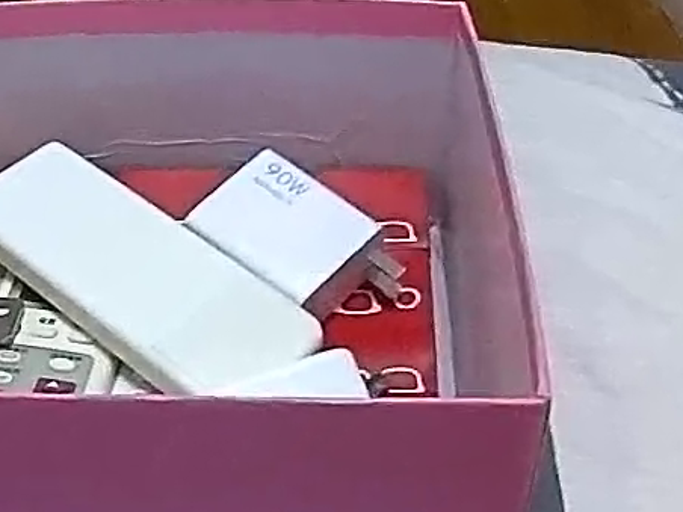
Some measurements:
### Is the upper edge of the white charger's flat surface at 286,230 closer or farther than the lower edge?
Farther

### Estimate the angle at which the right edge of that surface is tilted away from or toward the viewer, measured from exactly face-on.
3 deg away

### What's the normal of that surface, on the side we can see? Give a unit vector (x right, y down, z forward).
[0.08, -0.59, -0.80]

